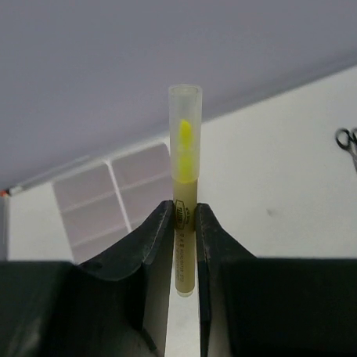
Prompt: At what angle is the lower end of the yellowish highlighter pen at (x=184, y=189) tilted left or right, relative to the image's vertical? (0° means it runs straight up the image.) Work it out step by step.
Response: Ends: lower (x=185, y=296); upper (x=183, y=84)
Result: 1° right

